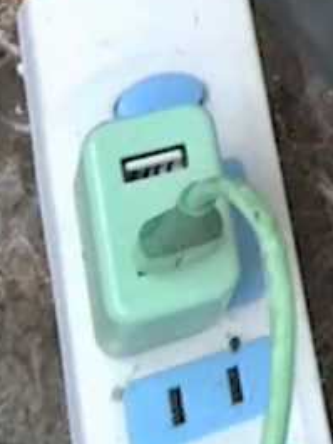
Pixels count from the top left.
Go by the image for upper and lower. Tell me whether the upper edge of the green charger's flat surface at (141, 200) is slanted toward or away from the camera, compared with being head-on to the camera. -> away
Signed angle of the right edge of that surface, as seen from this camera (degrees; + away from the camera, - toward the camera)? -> 6
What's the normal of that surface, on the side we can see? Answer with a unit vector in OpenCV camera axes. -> [0.12, -0.21, -0.97]
